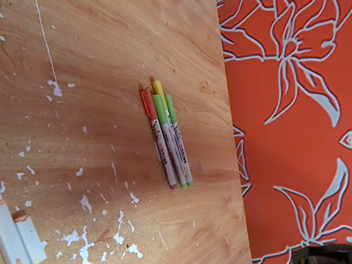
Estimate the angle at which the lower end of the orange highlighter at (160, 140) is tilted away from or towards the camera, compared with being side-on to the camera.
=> 6° away
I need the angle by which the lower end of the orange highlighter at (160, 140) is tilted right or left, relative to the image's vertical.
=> 17° right
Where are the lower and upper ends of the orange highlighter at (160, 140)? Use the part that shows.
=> (174, 189) and (144, 89)
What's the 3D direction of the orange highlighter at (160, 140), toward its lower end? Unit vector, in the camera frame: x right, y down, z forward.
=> x=0.30, y=0.95, z=0.09
